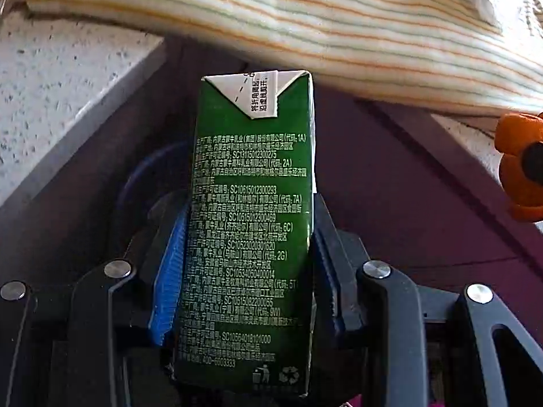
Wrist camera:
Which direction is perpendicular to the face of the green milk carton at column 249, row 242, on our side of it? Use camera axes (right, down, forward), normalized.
x=-0.13, y=-0.17, z=-0.98
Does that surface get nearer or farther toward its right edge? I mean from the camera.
Nearer.
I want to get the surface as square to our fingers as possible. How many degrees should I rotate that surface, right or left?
Turn it right by 16 degrees.
